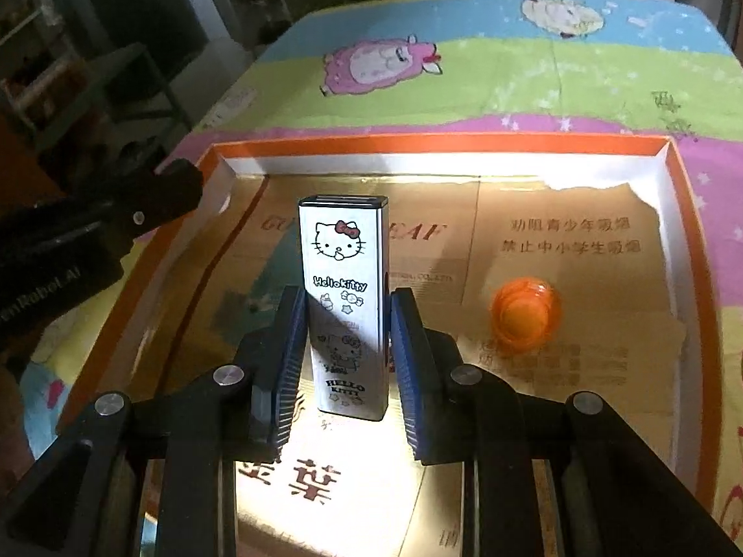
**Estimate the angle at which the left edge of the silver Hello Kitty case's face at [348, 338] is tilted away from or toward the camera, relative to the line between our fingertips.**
Away by 17 degrees

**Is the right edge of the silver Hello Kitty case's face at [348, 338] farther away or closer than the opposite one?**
Closer

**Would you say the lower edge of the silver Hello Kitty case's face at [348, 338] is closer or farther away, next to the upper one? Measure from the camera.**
Farther away

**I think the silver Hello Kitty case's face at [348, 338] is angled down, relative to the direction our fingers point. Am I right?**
No

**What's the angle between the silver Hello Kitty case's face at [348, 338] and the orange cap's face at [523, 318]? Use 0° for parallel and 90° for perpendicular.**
31 degrees

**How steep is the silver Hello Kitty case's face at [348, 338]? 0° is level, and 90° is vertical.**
47 degrees

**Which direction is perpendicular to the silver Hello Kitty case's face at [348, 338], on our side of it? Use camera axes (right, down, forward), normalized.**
x=-0.23, y=0.27, z=-0.93

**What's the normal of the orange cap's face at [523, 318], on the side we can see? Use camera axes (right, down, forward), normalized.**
x=-0.61, y=-0.07, z=-0.79

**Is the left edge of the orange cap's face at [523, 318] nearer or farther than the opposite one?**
Farther

